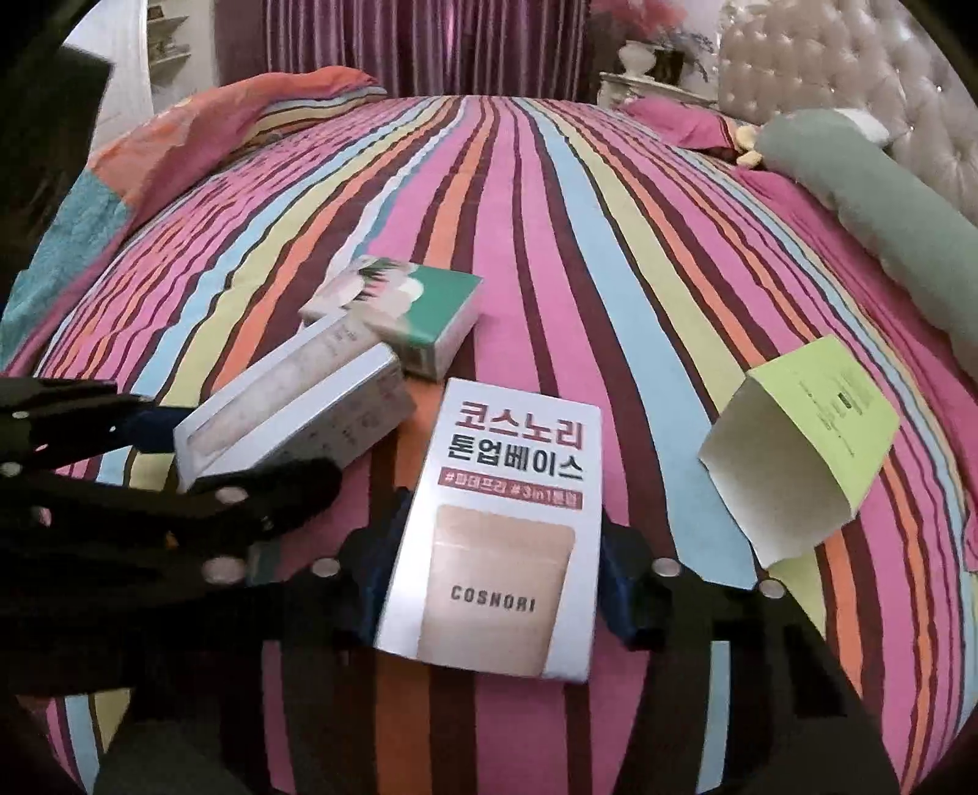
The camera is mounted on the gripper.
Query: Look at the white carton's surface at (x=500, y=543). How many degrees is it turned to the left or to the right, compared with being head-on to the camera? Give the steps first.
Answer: Normal (right, down, forward): (0.06, -0.61, -0.79)
Result: right by 5 deg
